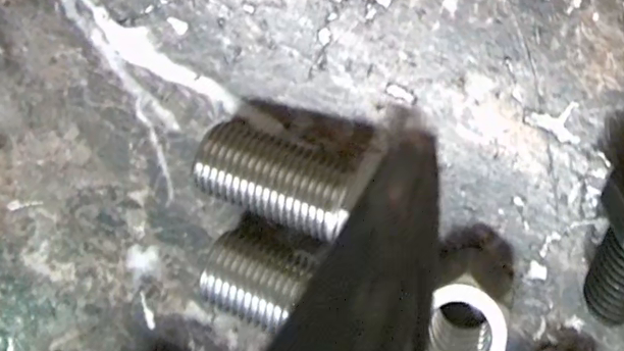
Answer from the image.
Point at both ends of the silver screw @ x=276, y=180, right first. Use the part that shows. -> x=350, y=214 and x=201, y=144
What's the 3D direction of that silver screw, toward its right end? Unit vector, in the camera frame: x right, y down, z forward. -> [0.87, 0.40, -0.30]
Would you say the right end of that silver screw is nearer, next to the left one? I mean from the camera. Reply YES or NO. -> YES
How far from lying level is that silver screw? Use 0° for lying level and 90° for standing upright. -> 10°
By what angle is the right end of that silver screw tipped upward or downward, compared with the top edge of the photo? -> down by 25°
